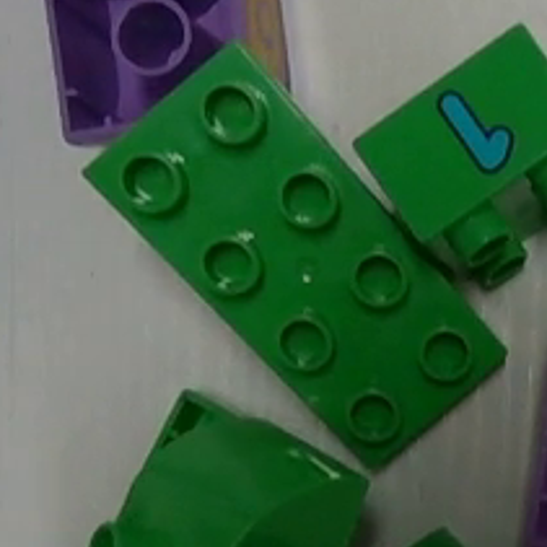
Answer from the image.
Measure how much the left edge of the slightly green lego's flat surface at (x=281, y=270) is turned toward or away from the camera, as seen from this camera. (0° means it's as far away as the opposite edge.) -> 8 degrees away from the camera
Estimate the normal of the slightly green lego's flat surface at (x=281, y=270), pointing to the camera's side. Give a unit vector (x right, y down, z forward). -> [-0.14, 0.07, -0.99]
